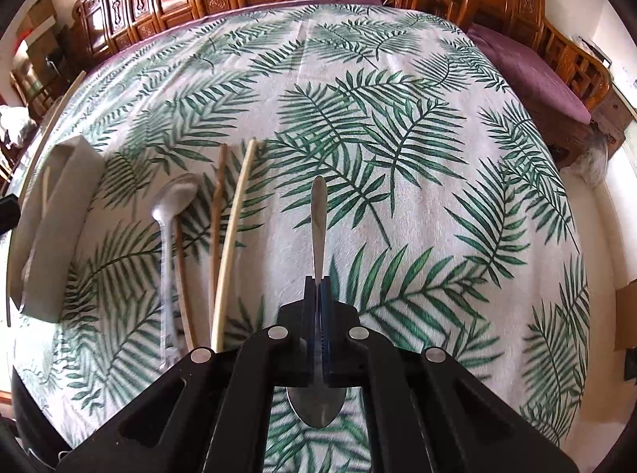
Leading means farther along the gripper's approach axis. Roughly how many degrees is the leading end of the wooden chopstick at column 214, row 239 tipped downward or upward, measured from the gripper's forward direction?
51° up.
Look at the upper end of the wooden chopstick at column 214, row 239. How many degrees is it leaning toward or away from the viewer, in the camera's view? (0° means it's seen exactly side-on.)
24° away.
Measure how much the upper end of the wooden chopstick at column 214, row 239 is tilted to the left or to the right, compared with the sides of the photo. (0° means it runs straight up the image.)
4° right.
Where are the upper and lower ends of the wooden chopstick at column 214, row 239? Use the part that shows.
column 225, row 143 and column 213, row 334
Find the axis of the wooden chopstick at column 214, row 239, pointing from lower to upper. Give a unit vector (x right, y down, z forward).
x=-0.10, y=-0.93, z=0.36
